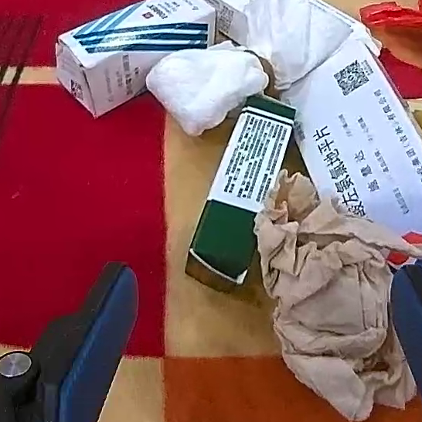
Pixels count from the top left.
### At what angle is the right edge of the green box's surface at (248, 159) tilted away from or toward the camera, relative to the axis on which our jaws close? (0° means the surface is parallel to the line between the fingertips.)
Away by 8 degrees.

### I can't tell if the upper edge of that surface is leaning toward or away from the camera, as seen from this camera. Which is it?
Away.

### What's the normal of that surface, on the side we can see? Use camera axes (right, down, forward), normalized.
[0.05, -0.46, -0.88]

